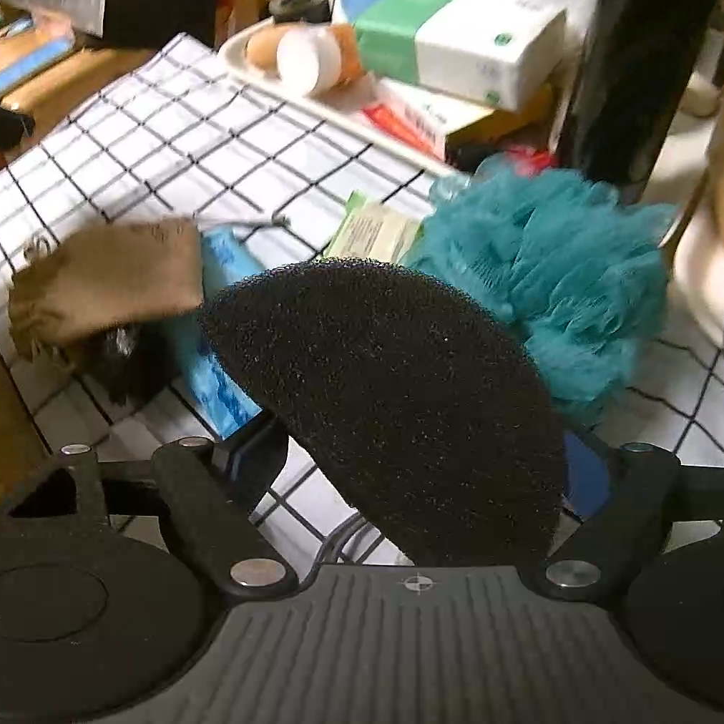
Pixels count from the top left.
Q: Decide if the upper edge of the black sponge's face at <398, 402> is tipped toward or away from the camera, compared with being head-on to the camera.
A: toward
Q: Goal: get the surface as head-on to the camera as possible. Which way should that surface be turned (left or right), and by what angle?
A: turn it right by 3 deg
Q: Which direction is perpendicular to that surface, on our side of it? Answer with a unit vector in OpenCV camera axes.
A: x=-0.11, y=0.14, z=-0.98
